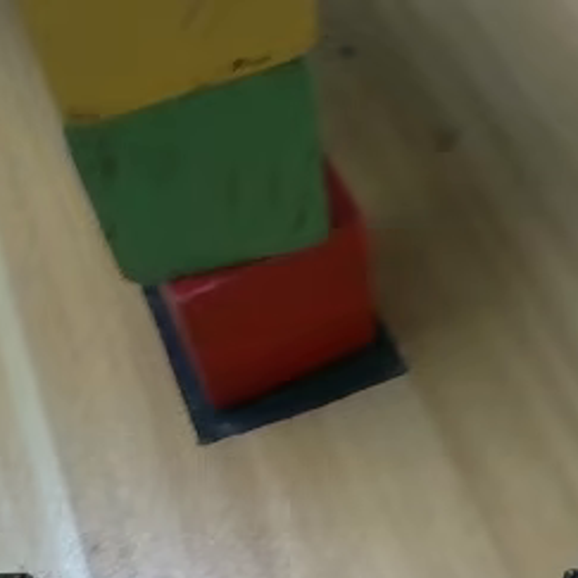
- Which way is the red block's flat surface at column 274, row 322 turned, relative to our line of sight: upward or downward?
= Downward.
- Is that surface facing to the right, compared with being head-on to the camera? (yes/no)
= Yes.
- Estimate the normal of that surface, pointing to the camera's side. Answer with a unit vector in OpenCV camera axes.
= [0.38, 0.66, -0.65]
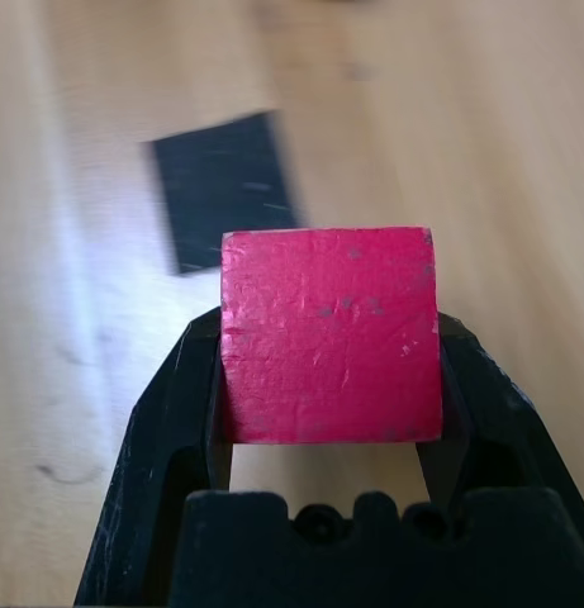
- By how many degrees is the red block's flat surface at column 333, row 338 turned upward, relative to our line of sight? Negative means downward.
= 3
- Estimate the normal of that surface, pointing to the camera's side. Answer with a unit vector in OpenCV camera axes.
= [0.01, -0.12, -0.99]
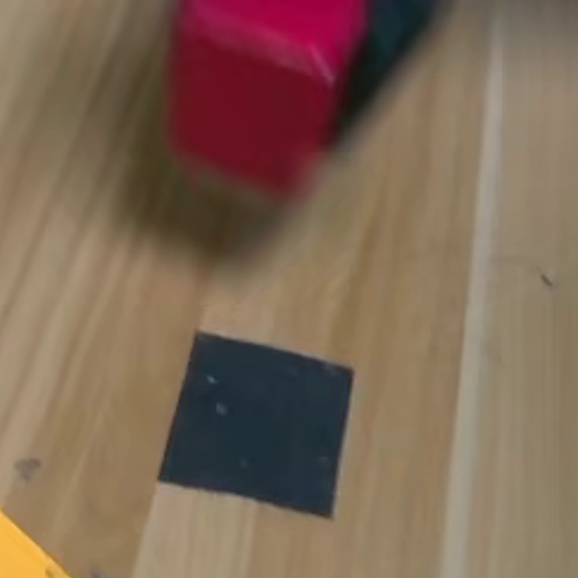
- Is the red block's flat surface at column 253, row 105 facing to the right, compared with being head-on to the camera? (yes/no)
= No.
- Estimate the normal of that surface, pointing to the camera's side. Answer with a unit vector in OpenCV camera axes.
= [-0.34, 0.60, -0.73]
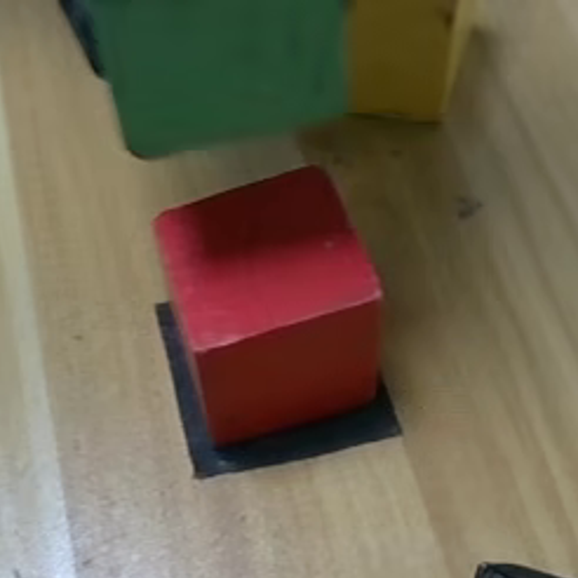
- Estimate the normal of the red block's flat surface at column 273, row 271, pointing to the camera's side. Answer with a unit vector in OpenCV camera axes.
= [-0.02, -0.62, -0.78]
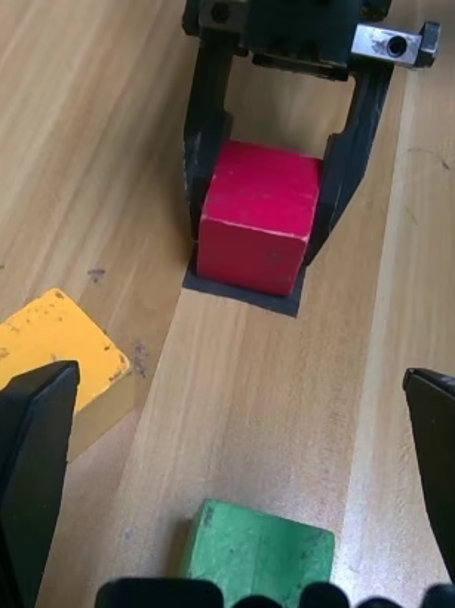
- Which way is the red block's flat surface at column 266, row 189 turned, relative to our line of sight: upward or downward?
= Upward.
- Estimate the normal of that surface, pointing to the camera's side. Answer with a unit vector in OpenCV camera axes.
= [0.10, -0.49, -0.87]
